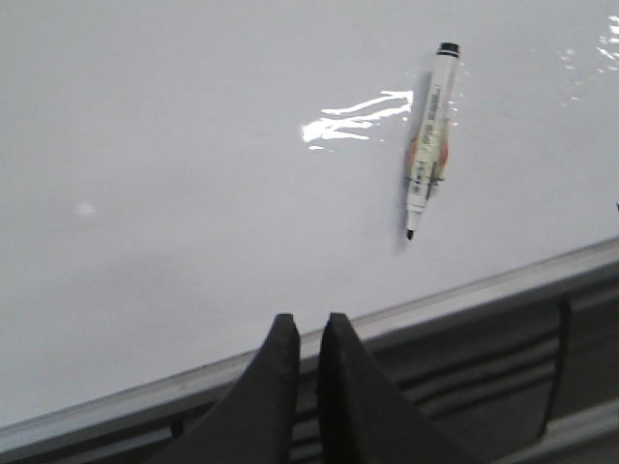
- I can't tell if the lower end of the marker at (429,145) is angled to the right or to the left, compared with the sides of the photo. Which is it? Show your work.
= Ends: lower (410,239); upper (450,43)
Result: To the left
